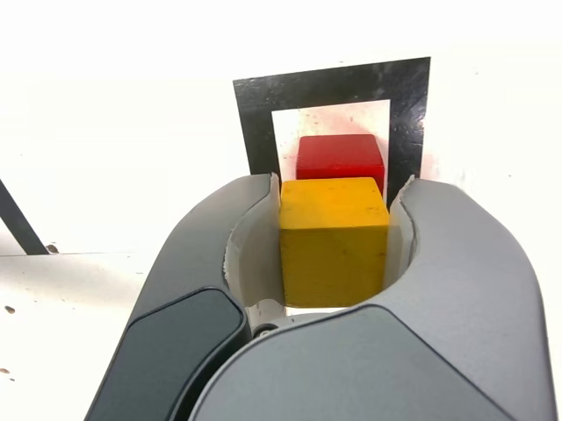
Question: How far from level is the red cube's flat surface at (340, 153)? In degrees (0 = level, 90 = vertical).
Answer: 88 degrees.

